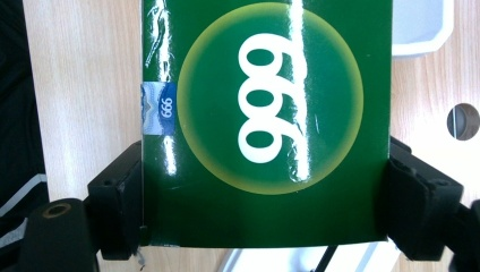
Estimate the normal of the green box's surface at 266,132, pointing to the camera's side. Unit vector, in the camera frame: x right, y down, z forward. (0.03, 0.07, -1.00)
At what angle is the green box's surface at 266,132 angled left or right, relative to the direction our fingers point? right by 1 degree
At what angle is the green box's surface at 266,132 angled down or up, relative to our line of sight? down by 3 degrees
